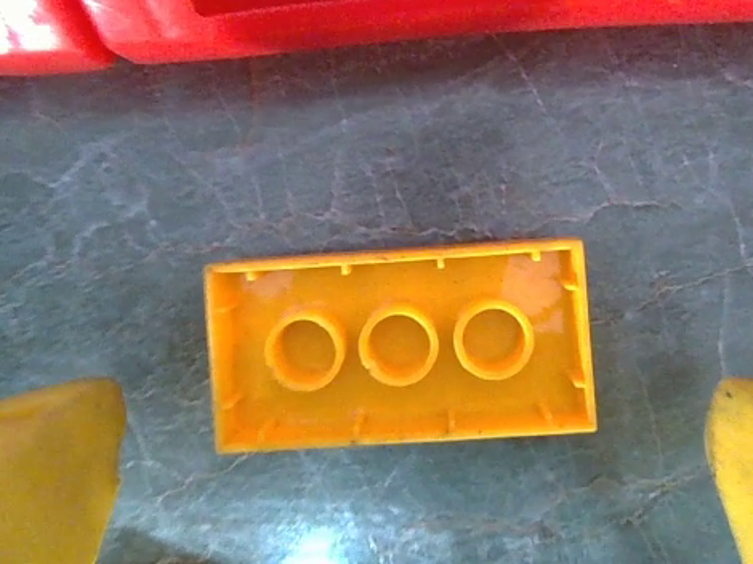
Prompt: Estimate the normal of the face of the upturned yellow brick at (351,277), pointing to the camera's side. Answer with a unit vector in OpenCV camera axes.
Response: x=-0.08, y=0.14, z=-0.99

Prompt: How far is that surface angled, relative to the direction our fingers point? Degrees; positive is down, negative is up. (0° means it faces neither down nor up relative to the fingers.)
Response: -27

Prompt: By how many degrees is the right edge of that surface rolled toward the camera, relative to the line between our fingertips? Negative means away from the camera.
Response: 1

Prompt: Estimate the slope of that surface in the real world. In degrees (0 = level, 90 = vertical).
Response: 1°

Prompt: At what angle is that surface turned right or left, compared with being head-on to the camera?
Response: left by 7°

